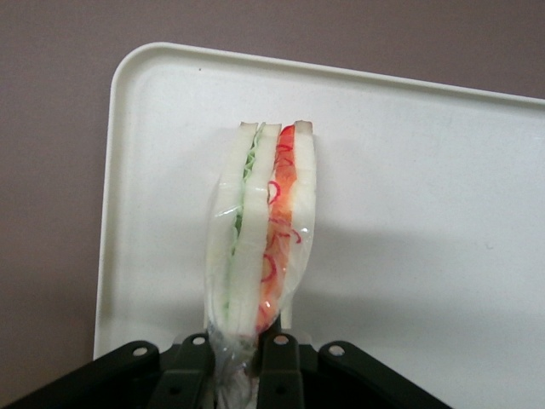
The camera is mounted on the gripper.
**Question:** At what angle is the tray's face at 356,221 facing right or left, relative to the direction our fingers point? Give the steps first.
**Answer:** Normal (right, down, forward): (0.04, 0.10, -0.99)
Fingers: (0.00, -0.15, 0.99)
Result: right by 2 deg

